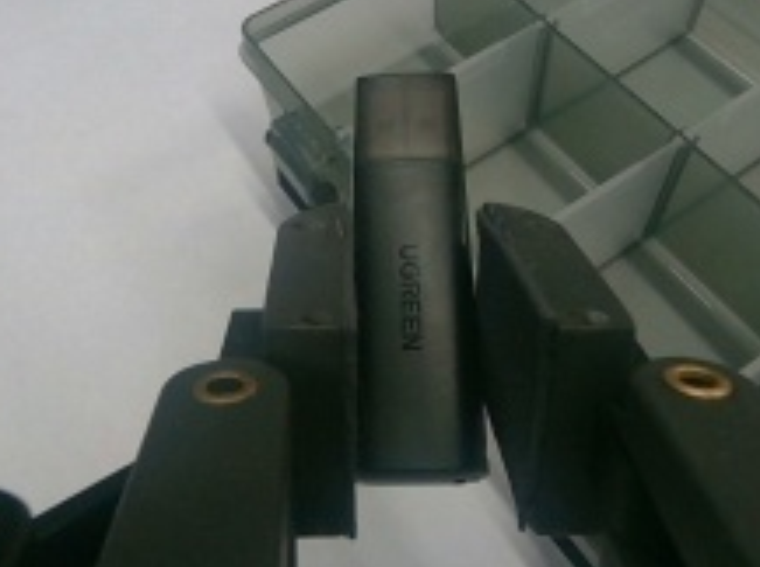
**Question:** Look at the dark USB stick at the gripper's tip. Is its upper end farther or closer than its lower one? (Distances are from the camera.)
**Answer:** farther

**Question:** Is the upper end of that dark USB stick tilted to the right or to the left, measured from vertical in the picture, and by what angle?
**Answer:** left by 1 degree

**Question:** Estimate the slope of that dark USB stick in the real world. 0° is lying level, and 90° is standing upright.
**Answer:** 2 degrees

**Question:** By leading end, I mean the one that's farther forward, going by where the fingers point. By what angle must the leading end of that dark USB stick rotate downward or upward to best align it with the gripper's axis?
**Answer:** turn it down by 46 degrees

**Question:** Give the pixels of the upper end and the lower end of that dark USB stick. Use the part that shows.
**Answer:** <408, 76> and <418, 481>

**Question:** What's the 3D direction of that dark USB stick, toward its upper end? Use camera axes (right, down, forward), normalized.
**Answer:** [0.00, -0.89, 0.45]

